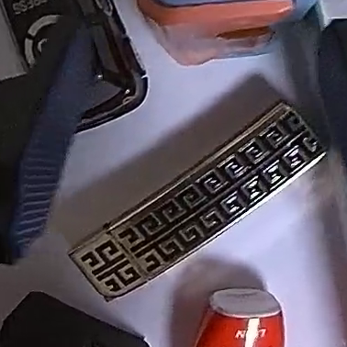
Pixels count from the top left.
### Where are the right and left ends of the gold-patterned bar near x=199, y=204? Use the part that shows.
x=307, y=121 and x=85, y=279

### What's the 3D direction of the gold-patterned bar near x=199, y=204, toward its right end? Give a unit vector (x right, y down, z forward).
(0.78, -0.60, -0.17)

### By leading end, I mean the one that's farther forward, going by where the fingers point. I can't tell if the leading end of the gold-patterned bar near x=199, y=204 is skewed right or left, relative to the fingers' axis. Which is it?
right

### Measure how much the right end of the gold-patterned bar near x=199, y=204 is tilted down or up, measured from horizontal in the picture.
up by 36 degrees

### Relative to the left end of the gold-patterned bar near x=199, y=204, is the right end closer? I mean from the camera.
yes

